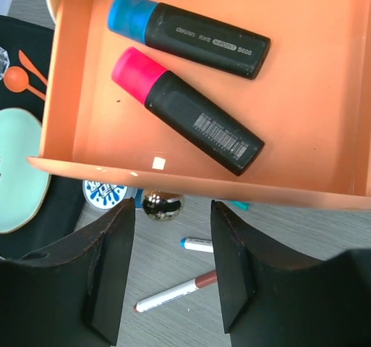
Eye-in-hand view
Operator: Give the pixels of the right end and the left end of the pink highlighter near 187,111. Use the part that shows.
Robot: 252,161 and 119,58
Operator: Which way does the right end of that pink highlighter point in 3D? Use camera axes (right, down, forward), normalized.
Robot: (0.74, 0.63, -0.24)
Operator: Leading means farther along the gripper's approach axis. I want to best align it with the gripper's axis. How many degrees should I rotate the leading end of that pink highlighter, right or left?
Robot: turn it right by 49°
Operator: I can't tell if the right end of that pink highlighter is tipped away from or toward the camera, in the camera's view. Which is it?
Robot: toward the camera
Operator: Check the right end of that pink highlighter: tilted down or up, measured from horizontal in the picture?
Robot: down
